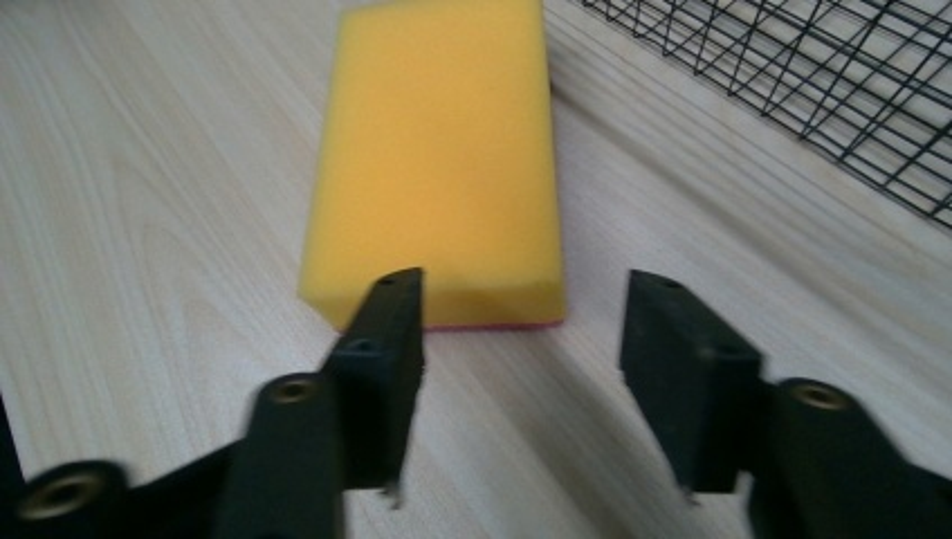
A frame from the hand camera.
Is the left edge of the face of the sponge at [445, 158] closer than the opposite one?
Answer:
nope
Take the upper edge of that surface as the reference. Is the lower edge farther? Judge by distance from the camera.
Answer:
nope
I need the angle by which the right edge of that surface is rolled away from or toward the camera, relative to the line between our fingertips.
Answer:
10 degrees toward
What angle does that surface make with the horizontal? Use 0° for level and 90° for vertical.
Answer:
2 degrees
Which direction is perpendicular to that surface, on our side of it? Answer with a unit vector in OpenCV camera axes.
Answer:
(-0.17, -0.36, -0.92)
